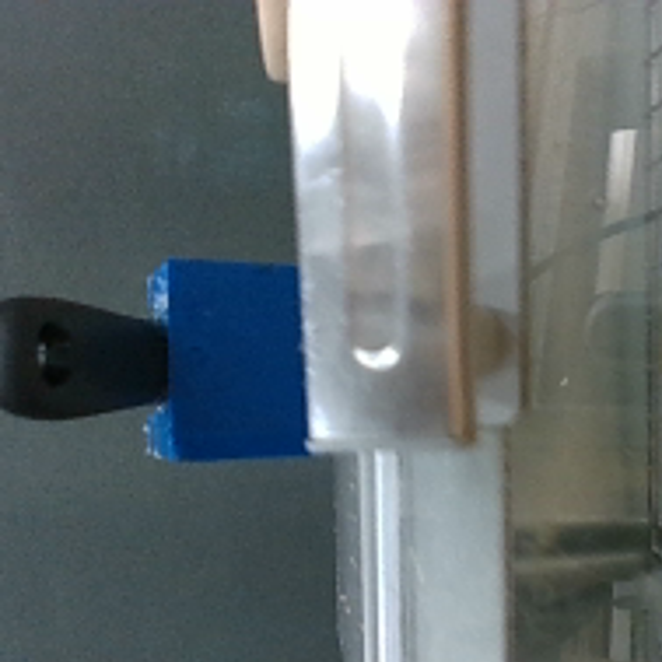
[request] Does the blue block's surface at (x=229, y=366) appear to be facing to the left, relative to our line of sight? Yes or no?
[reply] No
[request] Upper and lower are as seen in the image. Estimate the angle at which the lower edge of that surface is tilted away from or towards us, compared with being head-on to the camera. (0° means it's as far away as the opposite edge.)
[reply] Towards by 2 degrees
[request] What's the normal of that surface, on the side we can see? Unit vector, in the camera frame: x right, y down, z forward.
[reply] x=0.26, y=-0.06, z=-0.96
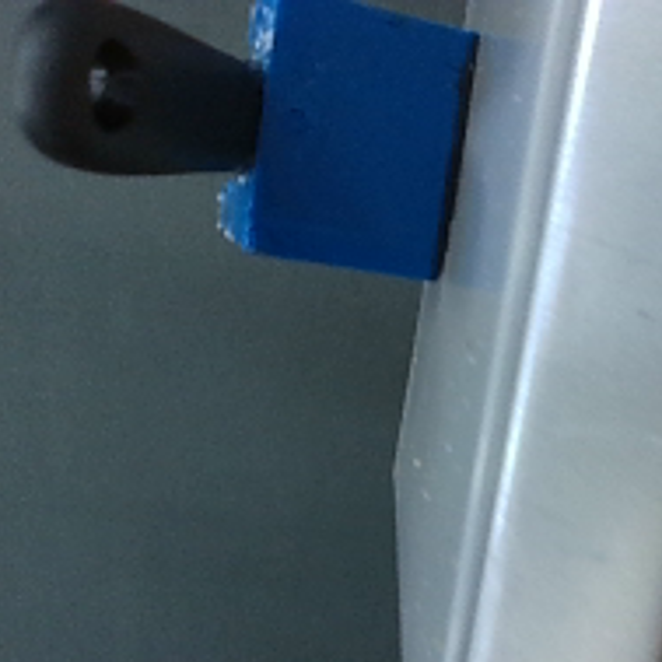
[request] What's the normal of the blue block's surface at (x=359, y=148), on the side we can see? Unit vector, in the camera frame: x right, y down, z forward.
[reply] x=0.19, y=0.14, z=-0.97
